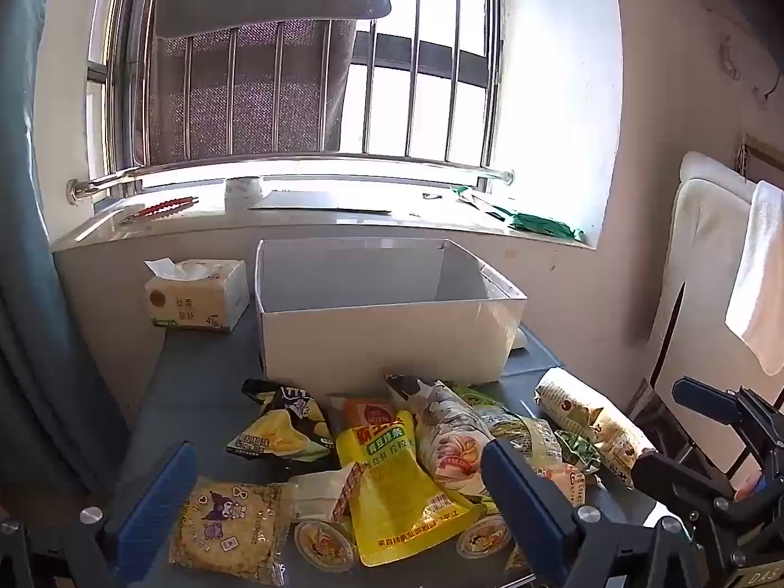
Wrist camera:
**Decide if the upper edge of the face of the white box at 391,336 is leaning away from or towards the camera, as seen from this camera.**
Towards the camera

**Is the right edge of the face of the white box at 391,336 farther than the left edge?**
Yep

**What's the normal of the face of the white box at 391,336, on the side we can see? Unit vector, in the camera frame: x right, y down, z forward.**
[0.36, 0.44, -0.82]

